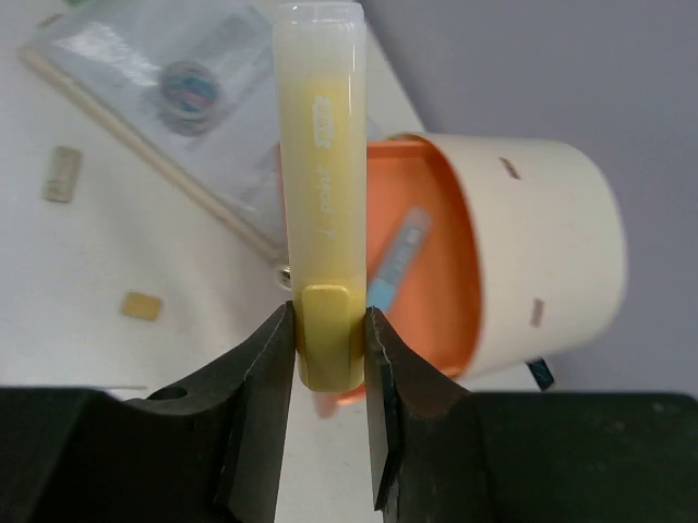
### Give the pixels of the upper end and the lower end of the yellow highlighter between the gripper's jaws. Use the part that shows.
(315, 2) and (331, 392)

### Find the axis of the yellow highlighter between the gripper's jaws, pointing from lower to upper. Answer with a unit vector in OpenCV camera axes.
(-0.02, -0.93, -0.38)

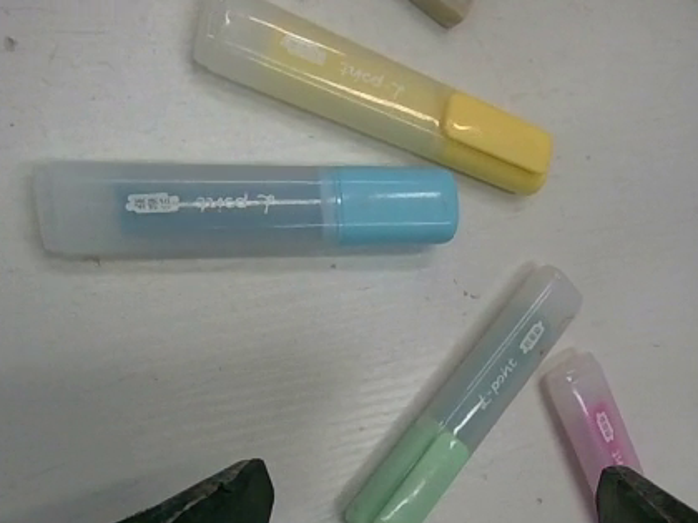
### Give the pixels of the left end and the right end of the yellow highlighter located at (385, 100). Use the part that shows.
(200, 18) and (547, 172)

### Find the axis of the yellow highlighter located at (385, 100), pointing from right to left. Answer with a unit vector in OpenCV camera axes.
(-0.93, -0.29, -0.21)

